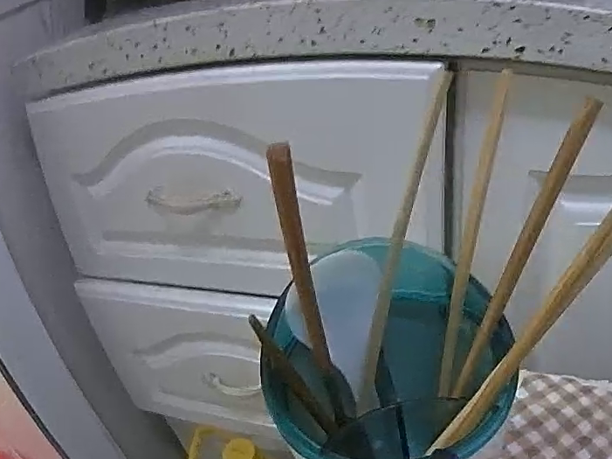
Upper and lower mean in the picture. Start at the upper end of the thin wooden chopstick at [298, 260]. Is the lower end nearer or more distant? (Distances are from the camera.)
More distant
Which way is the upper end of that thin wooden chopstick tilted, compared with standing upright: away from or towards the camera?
Away from the camera
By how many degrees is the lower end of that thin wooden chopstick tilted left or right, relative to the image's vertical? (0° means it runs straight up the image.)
Right by 12°
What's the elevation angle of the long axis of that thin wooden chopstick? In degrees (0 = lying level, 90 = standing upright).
76°
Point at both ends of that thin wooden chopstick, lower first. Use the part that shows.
[327, 377] and [277, 142]
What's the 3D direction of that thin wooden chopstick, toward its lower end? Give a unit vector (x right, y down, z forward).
x=0.20, y=0.94, z=0.28
